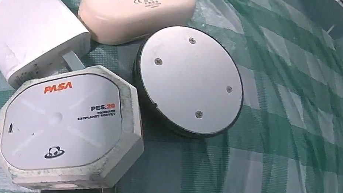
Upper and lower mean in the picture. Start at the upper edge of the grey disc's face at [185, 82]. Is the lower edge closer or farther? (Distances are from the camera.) Closer.
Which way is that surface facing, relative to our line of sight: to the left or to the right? To the right.
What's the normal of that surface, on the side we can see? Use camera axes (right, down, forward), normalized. x=0.36, y=-0.28, z=-0.89
